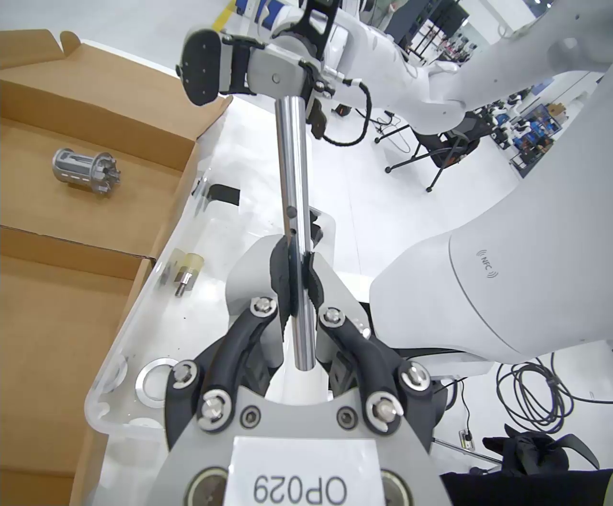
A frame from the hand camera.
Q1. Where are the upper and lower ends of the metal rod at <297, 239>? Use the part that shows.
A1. <289, 96> and <305, 370>

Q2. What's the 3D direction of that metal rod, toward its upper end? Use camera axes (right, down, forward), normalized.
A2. [-0.05, -0.98, -0.19]

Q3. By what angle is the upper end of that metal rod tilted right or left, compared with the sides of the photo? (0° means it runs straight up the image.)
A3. 3° left

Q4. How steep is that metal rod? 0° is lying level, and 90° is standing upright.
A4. 36°

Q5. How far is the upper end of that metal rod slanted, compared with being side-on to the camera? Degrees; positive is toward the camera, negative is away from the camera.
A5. 10

